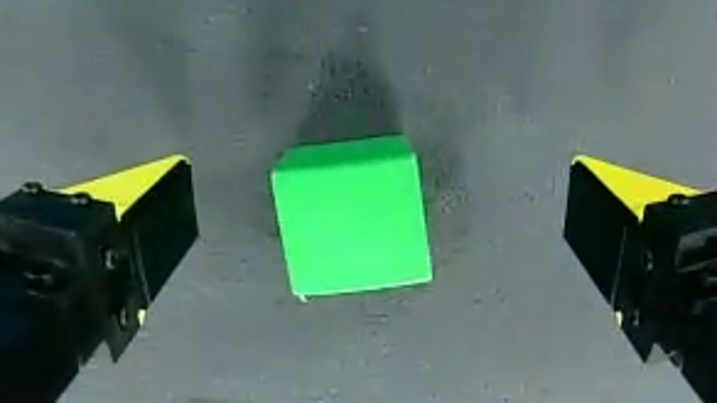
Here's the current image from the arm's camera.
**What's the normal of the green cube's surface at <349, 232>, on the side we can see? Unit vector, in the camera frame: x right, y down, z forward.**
(-0.02, 0.26, -0.97)

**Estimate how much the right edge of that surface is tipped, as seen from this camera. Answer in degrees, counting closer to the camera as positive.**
2

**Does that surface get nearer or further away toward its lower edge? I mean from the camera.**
Further away.

